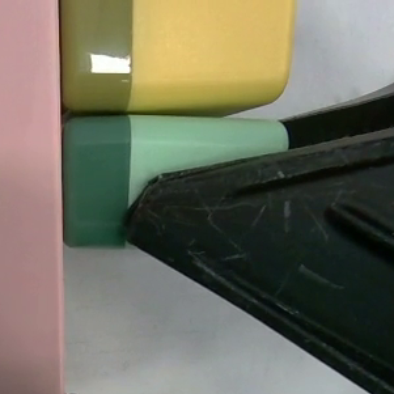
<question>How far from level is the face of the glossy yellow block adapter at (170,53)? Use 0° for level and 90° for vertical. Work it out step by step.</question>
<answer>Normal (right, down, forward): [0.35, 0.12, -0.93]
Up: [0.80, 0.04, -0.60]
Result: 33 degrees.</answer>
